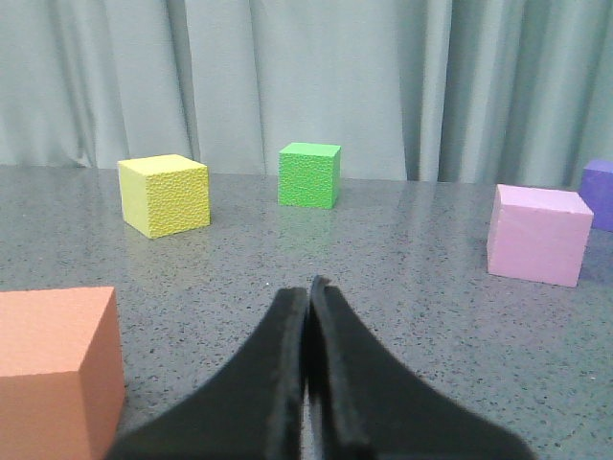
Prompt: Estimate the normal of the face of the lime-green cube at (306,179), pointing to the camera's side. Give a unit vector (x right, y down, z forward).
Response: [-0.20, 0.41, -0.89]

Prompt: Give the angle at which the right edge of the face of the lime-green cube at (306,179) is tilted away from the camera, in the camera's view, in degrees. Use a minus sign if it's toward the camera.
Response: -12

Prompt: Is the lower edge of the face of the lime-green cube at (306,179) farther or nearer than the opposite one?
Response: Farther

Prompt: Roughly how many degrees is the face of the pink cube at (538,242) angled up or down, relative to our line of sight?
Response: Down by 21°

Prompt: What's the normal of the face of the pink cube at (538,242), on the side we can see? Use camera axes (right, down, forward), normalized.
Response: [-0.33, 0.34, -0.88]

